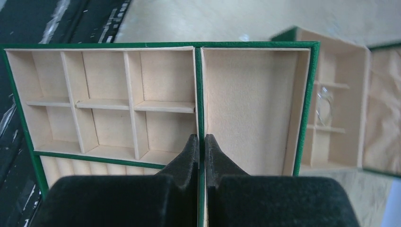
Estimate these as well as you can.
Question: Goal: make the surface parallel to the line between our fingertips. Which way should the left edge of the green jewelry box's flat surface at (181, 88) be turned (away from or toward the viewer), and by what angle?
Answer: Turn it toward the viewer by 5°.

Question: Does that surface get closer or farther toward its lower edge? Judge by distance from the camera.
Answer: Farther.

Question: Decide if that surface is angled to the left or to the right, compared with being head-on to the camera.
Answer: Left.

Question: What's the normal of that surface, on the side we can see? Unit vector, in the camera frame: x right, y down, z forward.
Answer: [-0.11, 0.28, -0.95]

